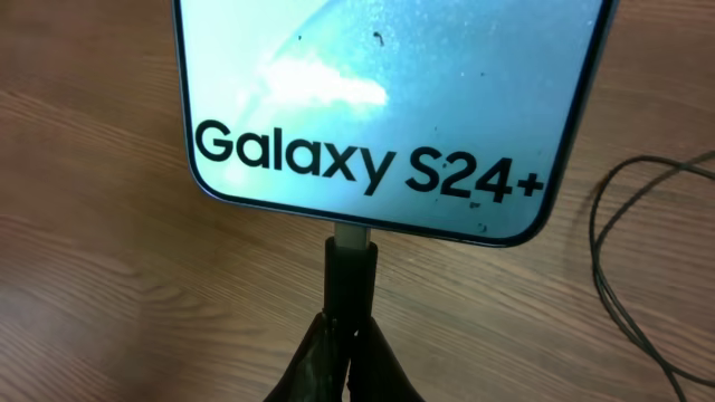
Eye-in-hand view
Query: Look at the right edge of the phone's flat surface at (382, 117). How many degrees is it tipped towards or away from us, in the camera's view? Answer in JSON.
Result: {"direction": "towards", "degrees": 4}
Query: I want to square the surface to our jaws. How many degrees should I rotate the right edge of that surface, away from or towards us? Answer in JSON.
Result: {"turn": "away", "degrees": 8}
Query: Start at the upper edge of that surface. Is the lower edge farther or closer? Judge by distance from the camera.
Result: farther
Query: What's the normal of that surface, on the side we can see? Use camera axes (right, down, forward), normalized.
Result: [-0.14, 0.36, -0.92]
